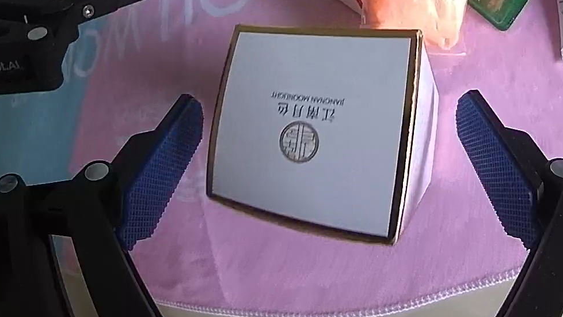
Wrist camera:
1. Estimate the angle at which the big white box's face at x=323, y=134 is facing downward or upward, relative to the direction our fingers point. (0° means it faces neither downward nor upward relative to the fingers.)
38 deg upward.
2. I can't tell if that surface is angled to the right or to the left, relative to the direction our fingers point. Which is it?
To the left.
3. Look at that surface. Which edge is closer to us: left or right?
The right edge.
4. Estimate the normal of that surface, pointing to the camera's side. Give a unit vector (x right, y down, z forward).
[-0.44, 0.03, -0.90]
